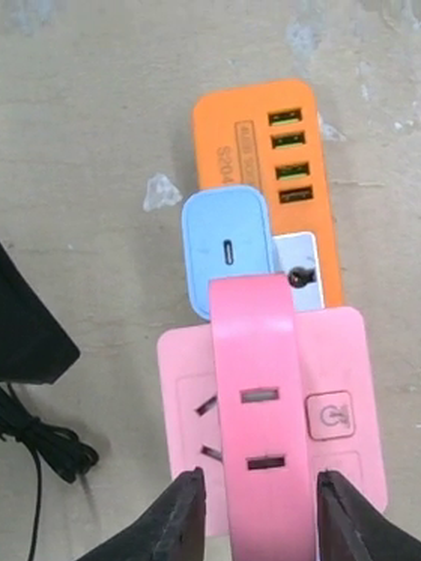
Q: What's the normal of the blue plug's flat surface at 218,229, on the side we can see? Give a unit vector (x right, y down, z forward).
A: (-0.19, -0.26, -0.95)
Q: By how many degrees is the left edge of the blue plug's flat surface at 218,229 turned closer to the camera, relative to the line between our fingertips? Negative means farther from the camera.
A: -6
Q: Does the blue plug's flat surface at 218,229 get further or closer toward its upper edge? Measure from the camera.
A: Further.
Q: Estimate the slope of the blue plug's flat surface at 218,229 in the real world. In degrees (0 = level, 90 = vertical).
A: 3°.
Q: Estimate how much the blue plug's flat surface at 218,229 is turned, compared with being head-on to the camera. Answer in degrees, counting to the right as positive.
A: -11
